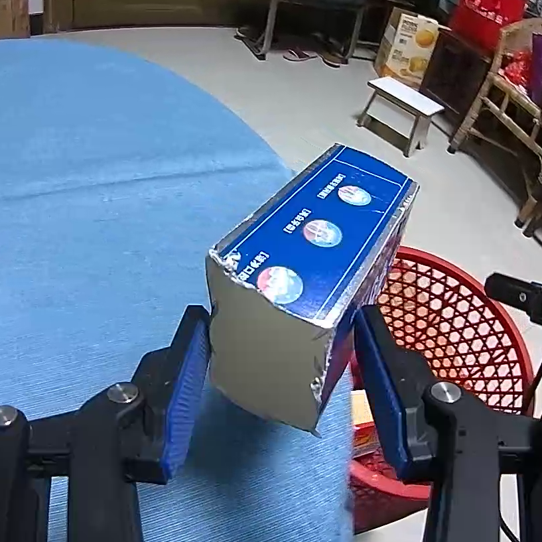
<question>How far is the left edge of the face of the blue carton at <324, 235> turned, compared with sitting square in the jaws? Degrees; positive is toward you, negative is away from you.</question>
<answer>4</answer>
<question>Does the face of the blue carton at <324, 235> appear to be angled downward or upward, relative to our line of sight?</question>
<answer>up</answer>
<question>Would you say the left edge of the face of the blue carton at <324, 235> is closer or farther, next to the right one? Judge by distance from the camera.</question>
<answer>closer</answer>
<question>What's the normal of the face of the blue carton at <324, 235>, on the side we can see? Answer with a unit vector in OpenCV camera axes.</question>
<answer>[0.07, -0.65, -0.76]</answer>
